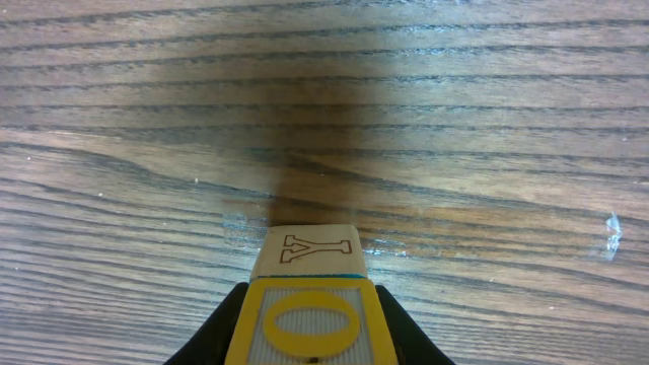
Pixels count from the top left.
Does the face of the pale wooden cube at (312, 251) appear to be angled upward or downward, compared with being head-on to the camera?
up
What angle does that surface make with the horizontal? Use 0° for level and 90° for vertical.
90°
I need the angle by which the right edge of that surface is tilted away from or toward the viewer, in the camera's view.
5° toward
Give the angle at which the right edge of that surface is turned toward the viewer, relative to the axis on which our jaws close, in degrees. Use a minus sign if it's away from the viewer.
2
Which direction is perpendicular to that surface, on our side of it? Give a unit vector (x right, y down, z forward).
(-0.03, -0.96, -0.29)
